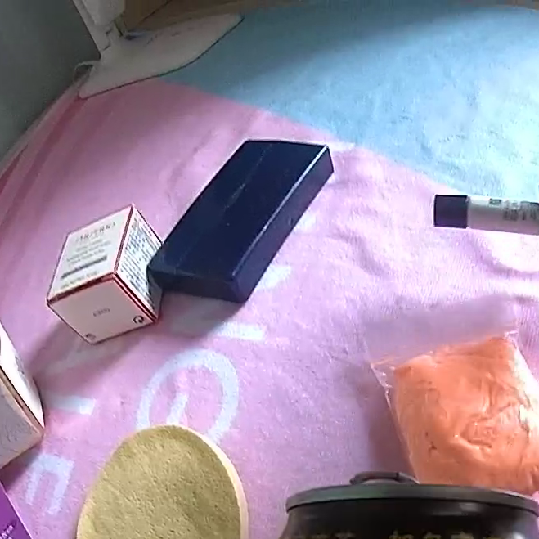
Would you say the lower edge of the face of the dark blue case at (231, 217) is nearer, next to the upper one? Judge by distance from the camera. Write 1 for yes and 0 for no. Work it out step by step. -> Normal (right, down, forward): [-0.29, -0.62, -0.73]
Result: 1
